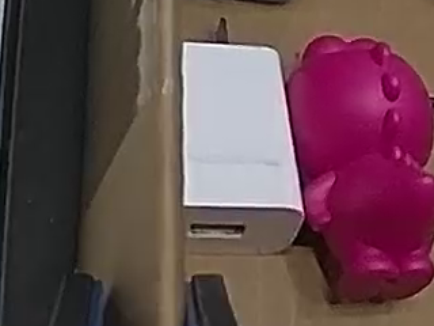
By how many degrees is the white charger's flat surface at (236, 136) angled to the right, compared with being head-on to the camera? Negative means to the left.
18
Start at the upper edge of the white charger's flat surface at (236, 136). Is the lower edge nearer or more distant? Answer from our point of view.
Nearer
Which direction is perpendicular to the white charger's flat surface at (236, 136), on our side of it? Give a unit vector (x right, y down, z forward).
[0.25, -0.52, -0.81]
